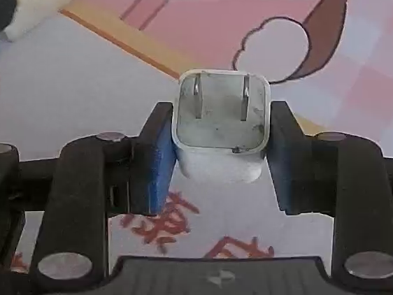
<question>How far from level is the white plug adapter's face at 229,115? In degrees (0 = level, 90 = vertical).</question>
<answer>5 degrees</answer>
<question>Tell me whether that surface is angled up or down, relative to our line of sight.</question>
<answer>Up</answer>
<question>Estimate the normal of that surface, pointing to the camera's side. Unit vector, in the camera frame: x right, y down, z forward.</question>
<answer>[-0.04, -0.35, -0.93]</answer>
